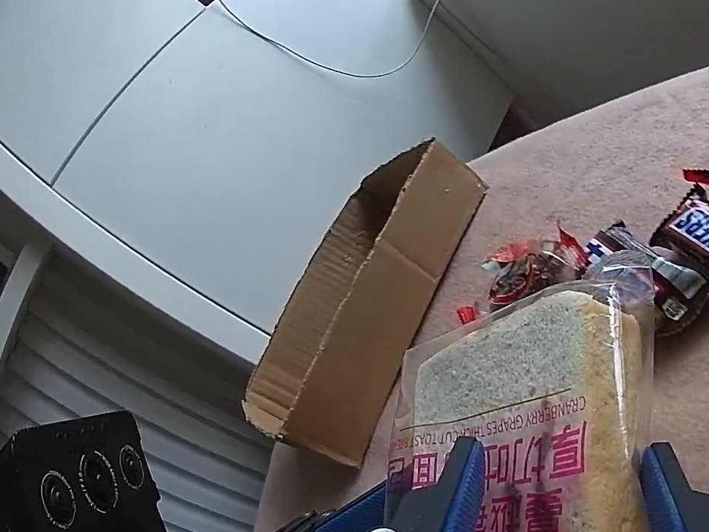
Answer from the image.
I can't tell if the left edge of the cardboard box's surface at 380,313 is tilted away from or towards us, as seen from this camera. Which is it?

towards

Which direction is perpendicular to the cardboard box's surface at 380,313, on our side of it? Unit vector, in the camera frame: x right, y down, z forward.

[0.44, -0.07, -0.90]

